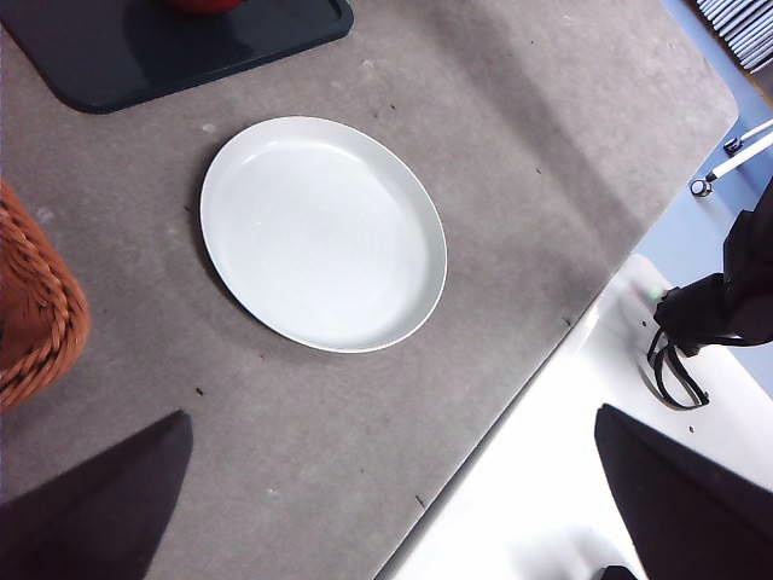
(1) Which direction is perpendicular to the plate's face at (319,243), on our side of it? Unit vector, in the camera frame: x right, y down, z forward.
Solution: x=0.46, y=-0.36, z=-0.81
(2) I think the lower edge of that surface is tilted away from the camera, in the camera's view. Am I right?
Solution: Nope.
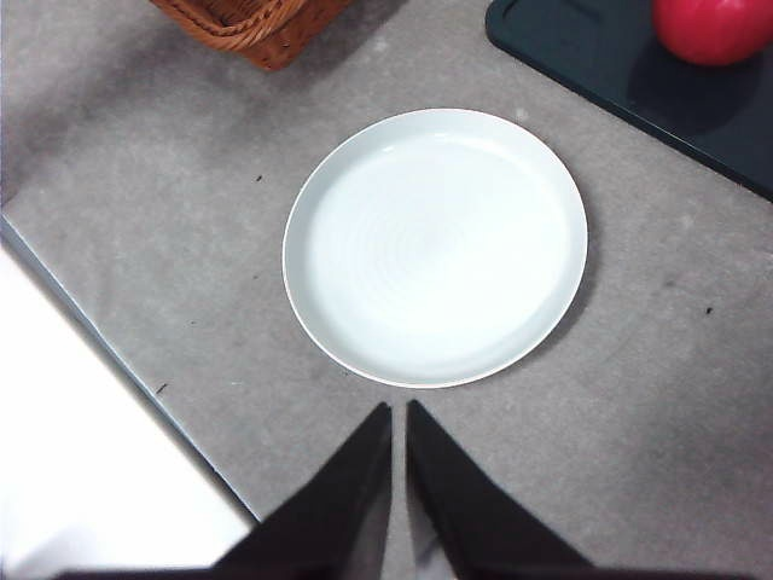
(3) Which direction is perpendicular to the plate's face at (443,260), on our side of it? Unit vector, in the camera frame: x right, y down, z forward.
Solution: x=-0.21, y=-0.33, z=-0.92
